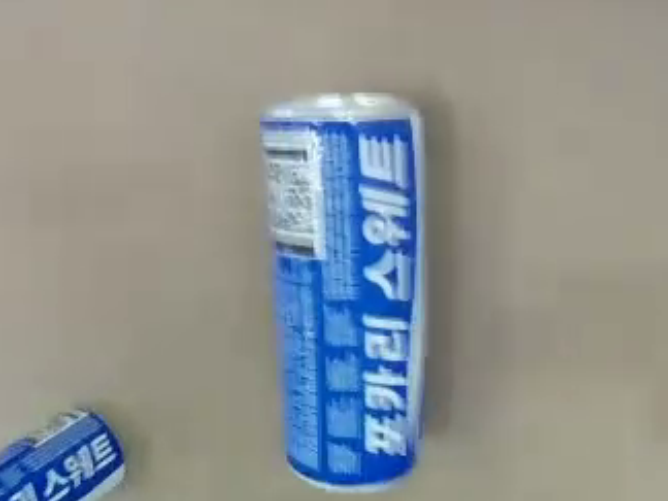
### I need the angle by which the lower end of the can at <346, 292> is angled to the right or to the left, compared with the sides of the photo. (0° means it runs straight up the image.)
1 degree to the right.

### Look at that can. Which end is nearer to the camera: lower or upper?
The upper end.

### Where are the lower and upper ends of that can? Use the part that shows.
<347, 490> and <338, 94>

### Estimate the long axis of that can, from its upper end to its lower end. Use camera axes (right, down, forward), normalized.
[0.02, 0.97, 0.25]

